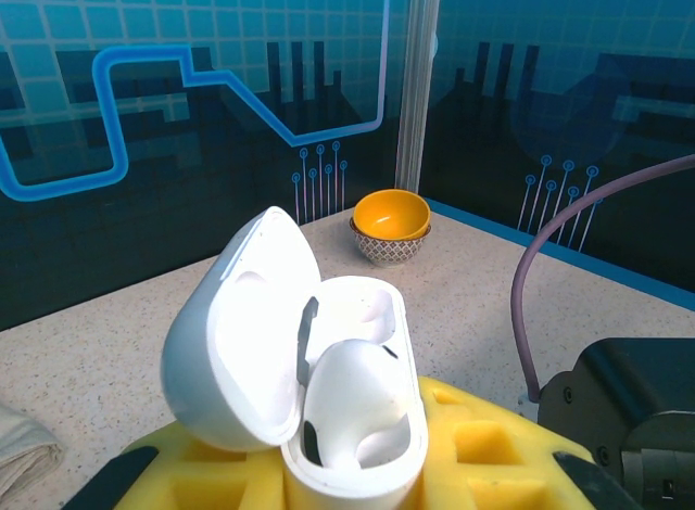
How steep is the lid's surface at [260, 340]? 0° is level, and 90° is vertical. 59°
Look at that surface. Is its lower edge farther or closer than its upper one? Closer
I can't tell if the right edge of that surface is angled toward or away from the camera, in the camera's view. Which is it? Away
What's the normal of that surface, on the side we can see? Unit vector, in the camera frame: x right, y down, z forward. [0.87, -0.44, -0.21]
